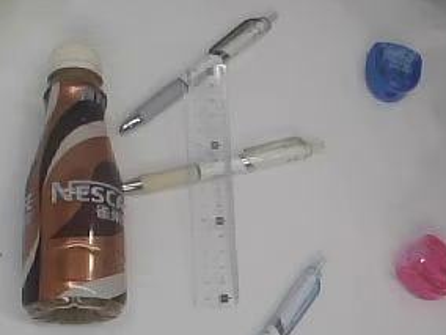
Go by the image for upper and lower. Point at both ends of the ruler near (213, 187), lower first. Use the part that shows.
(219, 307) and (206, 64)
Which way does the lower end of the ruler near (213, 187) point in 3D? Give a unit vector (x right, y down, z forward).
(0.05, 0.94, -0.32)
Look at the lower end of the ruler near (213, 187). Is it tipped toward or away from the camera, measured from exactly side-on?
toward the camera
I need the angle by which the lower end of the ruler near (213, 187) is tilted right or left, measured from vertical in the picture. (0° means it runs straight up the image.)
right by 3 degrees
